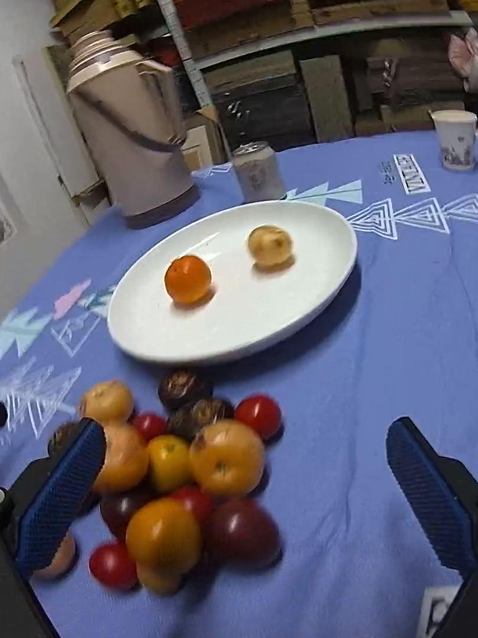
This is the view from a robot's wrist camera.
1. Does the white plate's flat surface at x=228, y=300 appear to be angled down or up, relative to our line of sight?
up
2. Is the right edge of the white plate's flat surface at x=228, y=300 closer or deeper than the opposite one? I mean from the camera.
closer
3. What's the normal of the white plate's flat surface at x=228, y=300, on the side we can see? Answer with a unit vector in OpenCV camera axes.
x=-0.31, y=-0.73, z=-0.61
